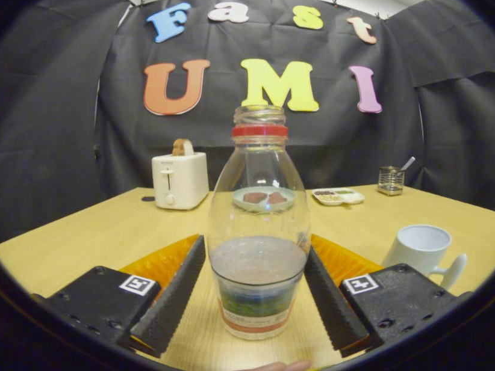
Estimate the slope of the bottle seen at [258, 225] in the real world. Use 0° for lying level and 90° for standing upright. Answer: 76 degrees.
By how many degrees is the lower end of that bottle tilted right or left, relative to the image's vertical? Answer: 3 degrees left.
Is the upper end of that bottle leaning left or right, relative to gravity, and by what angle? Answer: 3 degrees right.
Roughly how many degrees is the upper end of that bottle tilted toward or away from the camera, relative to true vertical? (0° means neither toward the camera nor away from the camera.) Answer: 14 degrees away from the camera.
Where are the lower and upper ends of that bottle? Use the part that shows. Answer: [249, 339] and [262, 105]
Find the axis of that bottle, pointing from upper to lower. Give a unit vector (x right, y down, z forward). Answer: x=-0.04, y=1.00, z=0.00
